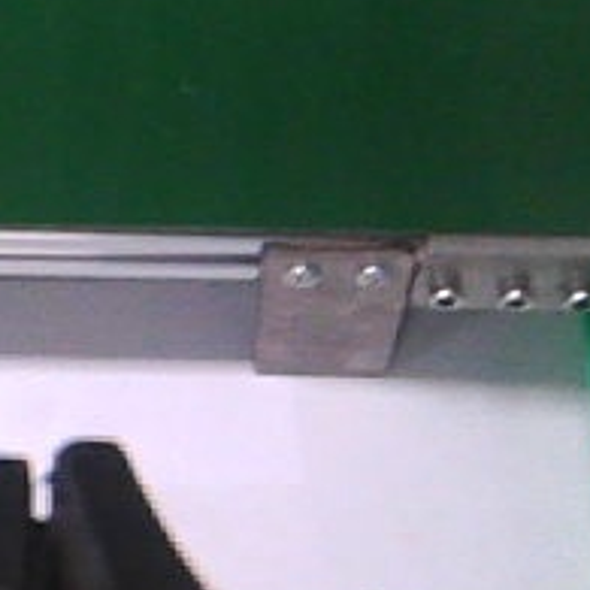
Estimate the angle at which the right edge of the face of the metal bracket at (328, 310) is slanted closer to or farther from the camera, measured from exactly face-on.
farther from the camera by 6°
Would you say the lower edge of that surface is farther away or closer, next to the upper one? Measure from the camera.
farther away
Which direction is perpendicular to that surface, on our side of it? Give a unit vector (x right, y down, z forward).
(0.04, 0.89, -0.45)
